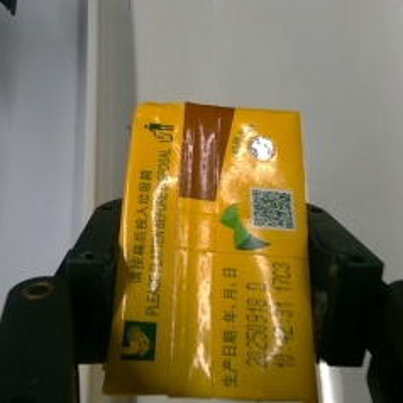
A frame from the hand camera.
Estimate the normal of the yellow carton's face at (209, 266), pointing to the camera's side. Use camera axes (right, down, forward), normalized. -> [0.07, -0.35, -0.93]
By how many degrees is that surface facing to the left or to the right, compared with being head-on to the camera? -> 5 degrees to the right
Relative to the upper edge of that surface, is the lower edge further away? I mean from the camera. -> no
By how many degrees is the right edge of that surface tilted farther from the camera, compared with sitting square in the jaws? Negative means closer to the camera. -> -1
